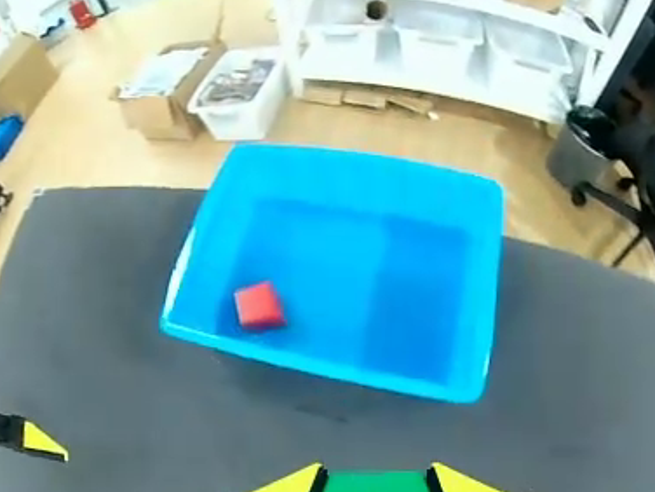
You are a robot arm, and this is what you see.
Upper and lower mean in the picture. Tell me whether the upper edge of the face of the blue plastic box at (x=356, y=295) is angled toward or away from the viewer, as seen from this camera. away
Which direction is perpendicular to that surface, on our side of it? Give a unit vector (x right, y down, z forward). [-0.14, -0.44, -0.89]
